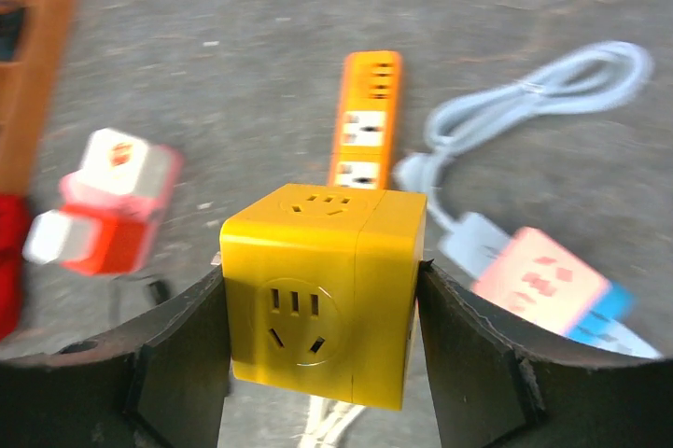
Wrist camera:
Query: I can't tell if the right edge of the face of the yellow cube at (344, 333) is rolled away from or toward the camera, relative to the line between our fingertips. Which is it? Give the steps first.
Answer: Normal (right, down, forward): x=-0.17, y=0.29, z=-0.94
Line between the fingertips: x=1.00, y=0.00, z=0.01
Result: Toward
